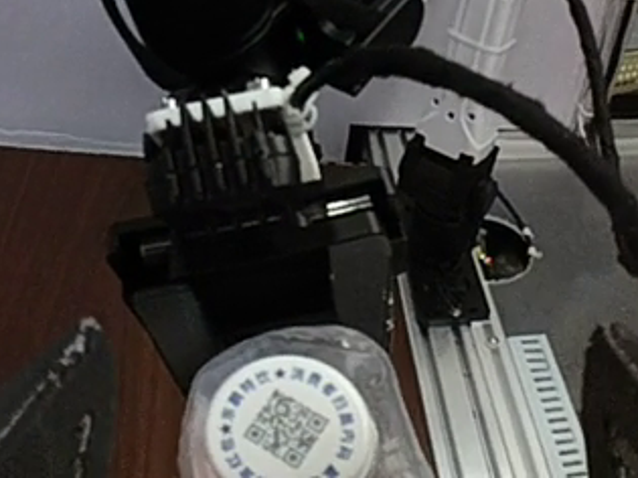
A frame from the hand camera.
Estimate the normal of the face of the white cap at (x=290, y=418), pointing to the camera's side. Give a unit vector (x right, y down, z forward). x=-0.04, y=-0.39, z=-0.92
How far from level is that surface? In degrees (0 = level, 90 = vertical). 23 degrees
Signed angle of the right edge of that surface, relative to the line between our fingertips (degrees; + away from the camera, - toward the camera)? -1
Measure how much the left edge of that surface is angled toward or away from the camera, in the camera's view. away from the camera by 5 degrees
